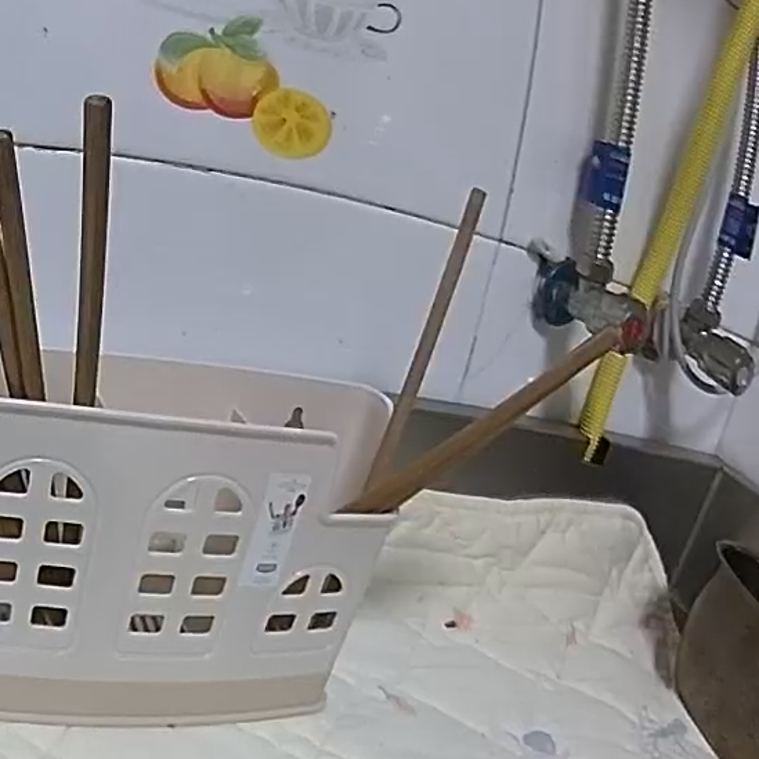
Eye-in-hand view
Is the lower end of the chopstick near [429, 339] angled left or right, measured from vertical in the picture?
Left
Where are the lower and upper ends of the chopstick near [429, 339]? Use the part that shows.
[370, 490] and [479, 187]
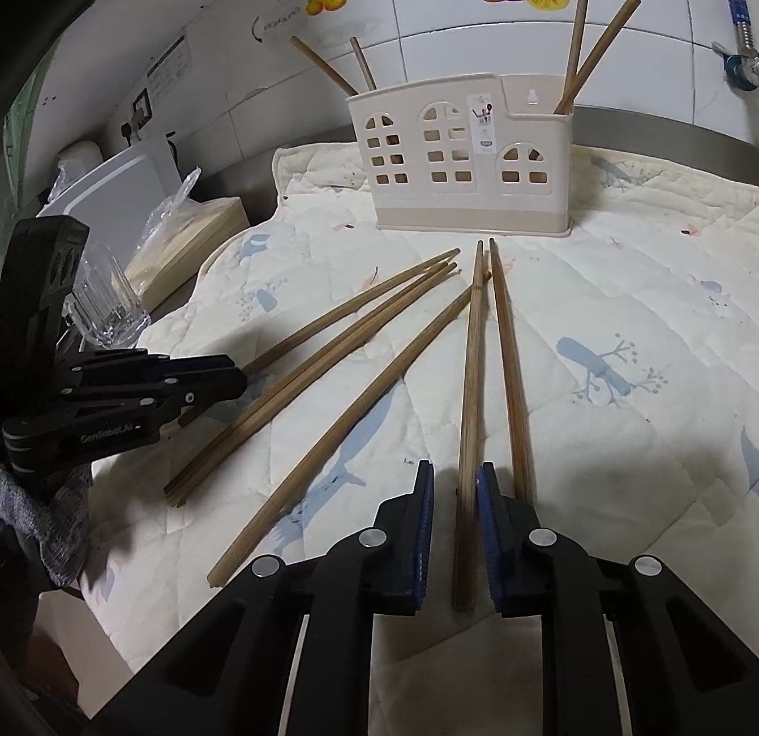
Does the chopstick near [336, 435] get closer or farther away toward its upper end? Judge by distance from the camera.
Farther away
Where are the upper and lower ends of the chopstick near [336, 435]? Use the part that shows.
[473, 287] and [212, 587]
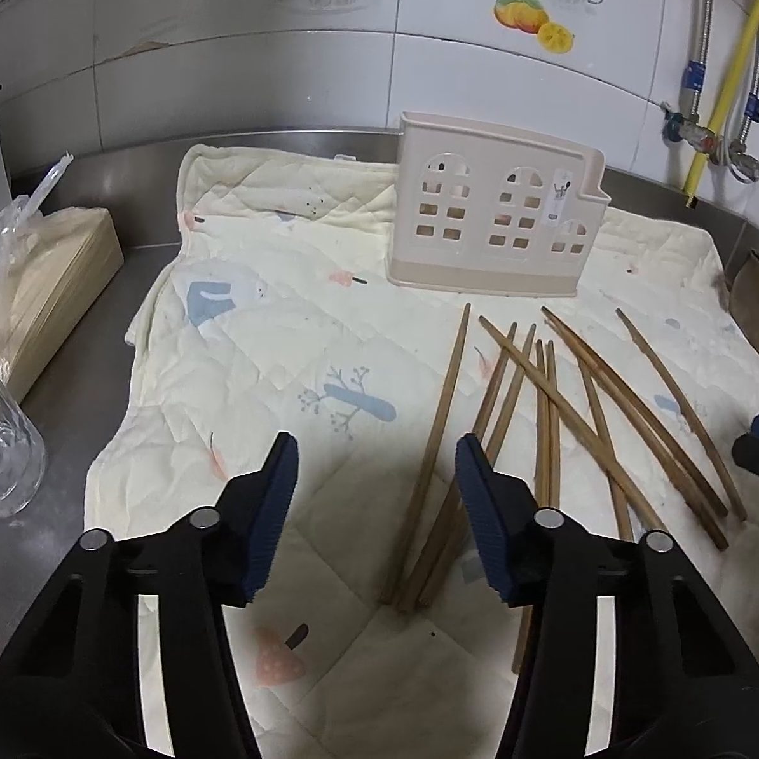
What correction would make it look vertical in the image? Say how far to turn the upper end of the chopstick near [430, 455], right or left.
Turn it left by 16°
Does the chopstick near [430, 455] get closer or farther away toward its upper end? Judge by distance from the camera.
Farther away
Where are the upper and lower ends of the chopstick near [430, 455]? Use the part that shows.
[468, 303] and [383, 603]
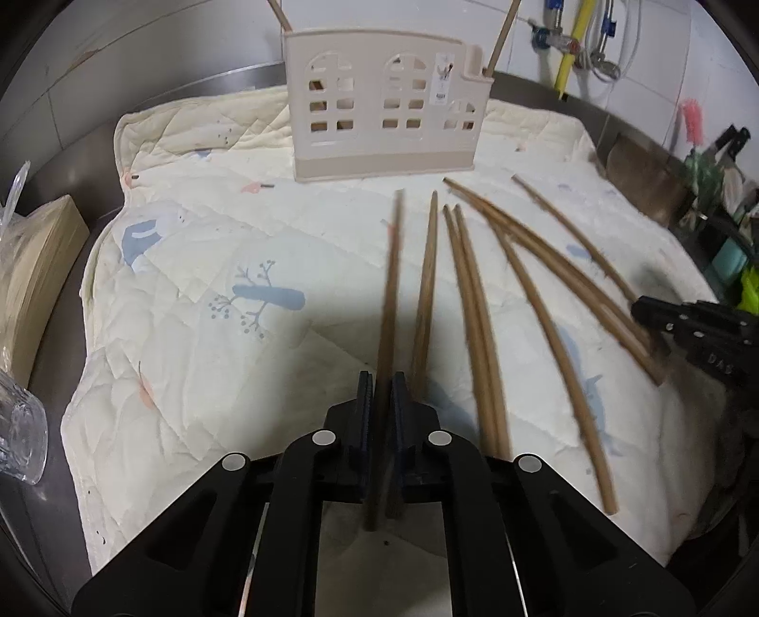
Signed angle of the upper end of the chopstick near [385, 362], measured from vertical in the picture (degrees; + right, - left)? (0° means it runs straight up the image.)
5
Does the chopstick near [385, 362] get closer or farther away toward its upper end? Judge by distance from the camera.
Farther away
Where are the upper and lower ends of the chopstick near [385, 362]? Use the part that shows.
[398, 190] and [371, 530]
